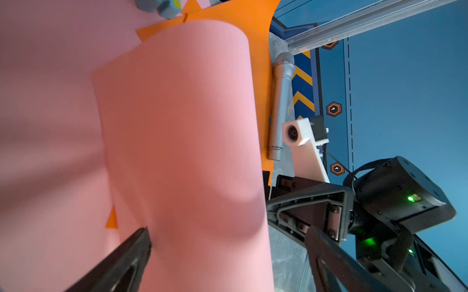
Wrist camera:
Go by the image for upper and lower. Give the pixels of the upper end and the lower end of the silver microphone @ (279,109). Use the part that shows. (286,52) and (272,160)
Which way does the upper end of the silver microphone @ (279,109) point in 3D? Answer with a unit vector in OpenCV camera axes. x=0.16, y=-0.98, z=0.11
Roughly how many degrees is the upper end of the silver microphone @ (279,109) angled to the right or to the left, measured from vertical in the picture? Right by 7°.
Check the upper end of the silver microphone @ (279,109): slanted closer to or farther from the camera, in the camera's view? Farther.
